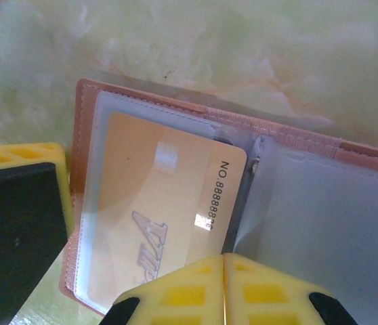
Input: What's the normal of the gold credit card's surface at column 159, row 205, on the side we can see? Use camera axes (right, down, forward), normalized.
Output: [-0.47, 0.15, -0.87]
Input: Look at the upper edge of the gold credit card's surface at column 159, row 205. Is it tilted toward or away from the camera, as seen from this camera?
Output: toward
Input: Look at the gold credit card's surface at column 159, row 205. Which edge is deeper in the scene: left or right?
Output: left
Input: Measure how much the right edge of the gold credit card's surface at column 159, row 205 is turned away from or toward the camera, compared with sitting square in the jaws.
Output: toward by 21 degrees
